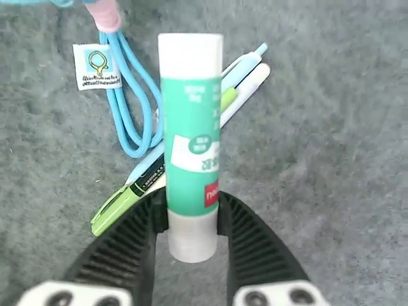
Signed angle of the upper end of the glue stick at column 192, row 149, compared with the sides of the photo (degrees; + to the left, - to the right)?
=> 0
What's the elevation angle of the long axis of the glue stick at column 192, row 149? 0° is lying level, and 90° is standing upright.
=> 18 degrees
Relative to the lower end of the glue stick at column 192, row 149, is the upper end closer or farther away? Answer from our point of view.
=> Closer
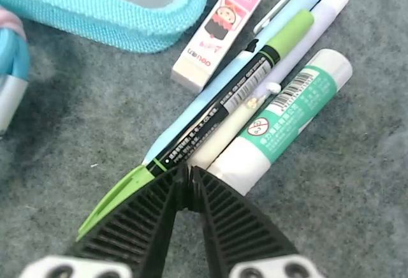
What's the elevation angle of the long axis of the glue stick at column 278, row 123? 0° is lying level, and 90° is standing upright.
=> 1 degree
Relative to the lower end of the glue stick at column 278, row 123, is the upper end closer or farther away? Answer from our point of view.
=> Farther away
